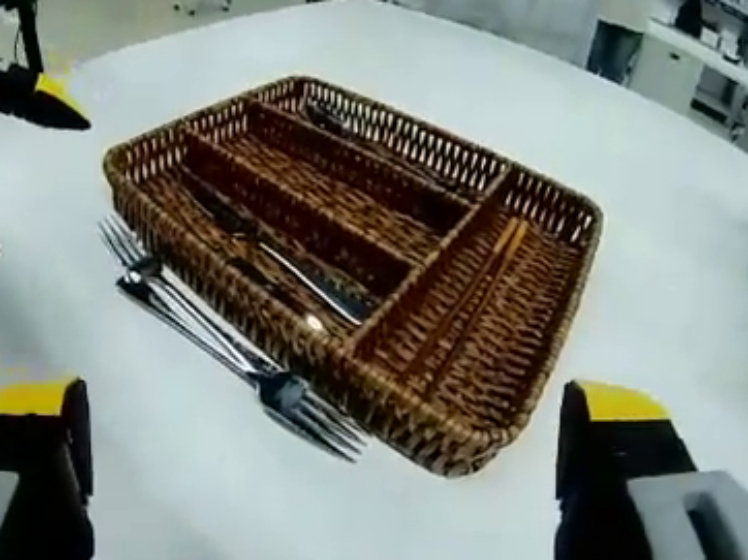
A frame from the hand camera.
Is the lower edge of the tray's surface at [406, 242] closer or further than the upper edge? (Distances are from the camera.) Closer
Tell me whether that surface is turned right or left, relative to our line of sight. Right
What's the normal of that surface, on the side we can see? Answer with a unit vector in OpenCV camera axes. (0.14, -0.65, -0.75)
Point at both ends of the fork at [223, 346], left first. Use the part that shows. [96, 227] and [361, 450]
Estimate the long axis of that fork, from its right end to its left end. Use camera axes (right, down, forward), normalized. (-0.83, -0.47, 0.30)
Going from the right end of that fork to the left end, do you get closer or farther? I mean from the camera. Farther
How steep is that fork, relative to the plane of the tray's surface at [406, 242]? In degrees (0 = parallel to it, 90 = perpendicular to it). 2 degrees
